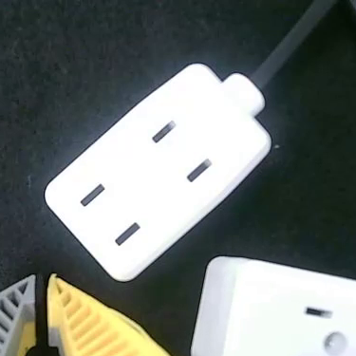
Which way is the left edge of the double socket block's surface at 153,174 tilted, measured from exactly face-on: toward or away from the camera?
toward the camera
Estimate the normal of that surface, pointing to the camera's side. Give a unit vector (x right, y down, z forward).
[0.21, -0.15, -0.97]
